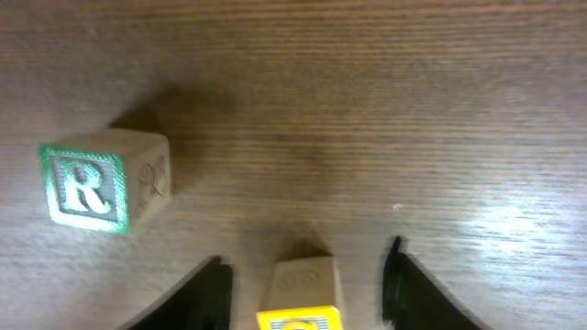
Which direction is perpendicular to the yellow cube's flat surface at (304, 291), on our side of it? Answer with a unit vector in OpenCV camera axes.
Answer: x=-0.21, y=-0.93, z=-0.30
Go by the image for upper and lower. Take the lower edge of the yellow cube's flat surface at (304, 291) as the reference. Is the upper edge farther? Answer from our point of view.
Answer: Yes.
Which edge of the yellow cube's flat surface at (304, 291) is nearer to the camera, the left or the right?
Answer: Right.
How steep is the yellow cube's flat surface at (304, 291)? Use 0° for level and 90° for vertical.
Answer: 90 deg.
